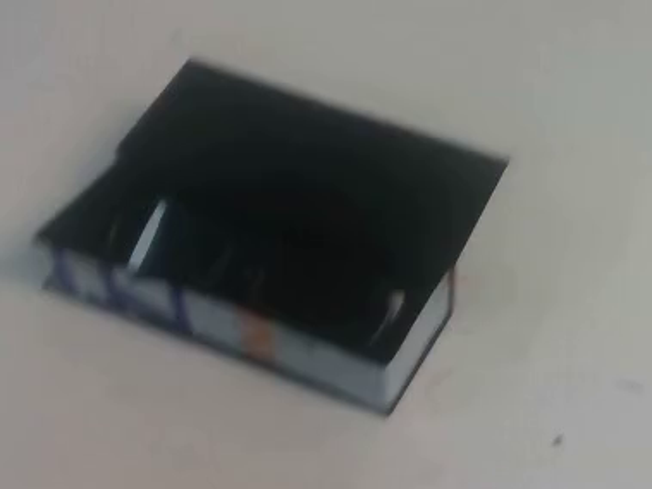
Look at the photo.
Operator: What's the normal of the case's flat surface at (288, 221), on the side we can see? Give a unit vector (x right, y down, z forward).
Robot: x=-0.08, y=-0.68, z=-0.73
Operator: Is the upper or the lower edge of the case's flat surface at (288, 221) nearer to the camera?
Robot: Lower.
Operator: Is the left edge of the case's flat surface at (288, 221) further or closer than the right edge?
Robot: Further.
